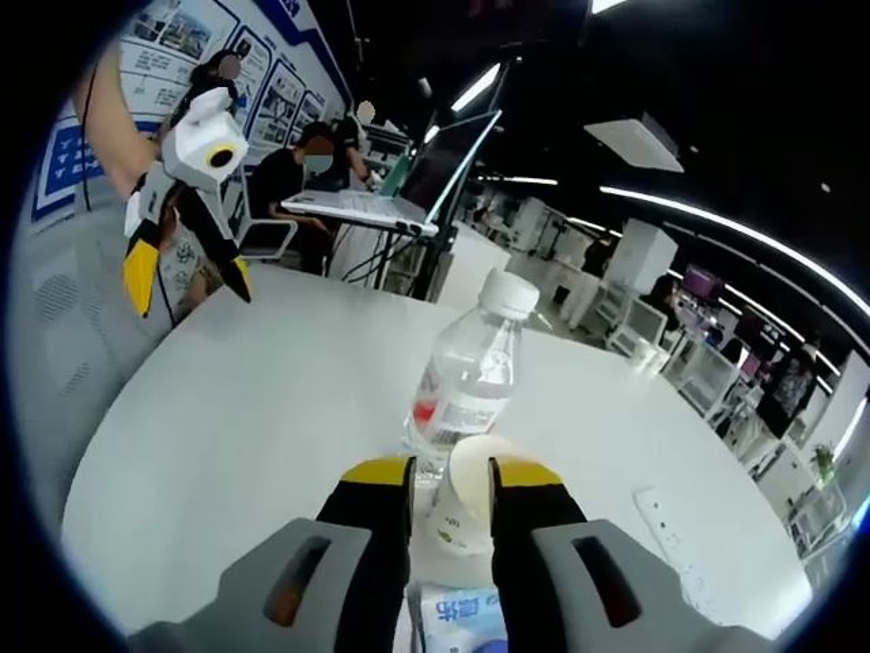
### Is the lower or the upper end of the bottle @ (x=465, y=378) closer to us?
Upper

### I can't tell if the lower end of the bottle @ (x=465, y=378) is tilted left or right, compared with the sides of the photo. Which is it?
Left

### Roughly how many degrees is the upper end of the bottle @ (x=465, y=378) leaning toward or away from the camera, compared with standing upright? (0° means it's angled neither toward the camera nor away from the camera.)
Away by 10 deg

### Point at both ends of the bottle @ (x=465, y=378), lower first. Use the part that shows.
(x=411, y=477) and (x=516, y=276)

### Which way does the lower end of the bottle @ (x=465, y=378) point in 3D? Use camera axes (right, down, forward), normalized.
(-0.40, 0.88, 0.25)

